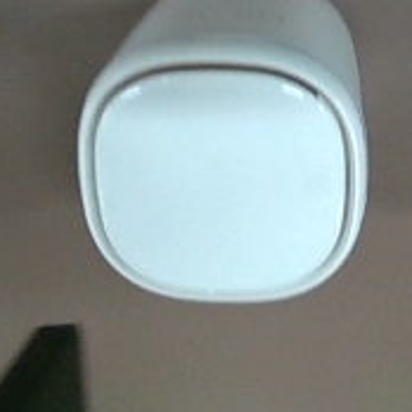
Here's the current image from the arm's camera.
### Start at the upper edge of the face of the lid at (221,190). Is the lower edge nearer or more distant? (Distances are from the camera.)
more distant

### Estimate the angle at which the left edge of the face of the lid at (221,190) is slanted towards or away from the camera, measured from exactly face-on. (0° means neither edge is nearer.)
away by 8°

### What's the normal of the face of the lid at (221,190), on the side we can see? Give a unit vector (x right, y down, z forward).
[-0.13, 0.51, -0.85]

